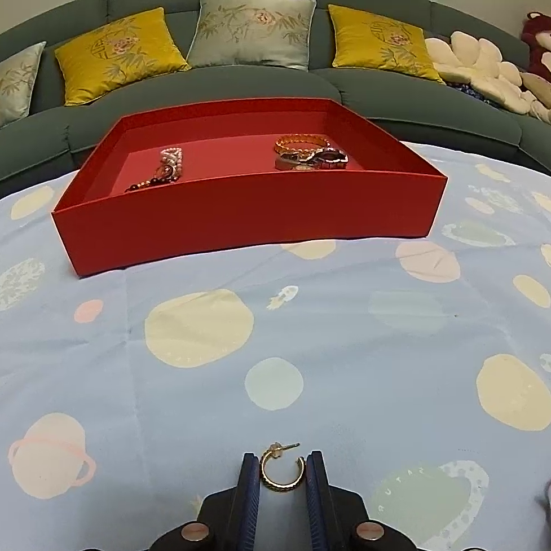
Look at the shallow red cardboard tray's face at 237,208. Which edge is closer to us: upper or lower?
Upper.
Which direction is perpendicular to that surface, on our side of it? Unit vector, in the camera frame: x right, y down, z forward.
[0.20, 0.65, -0.73]
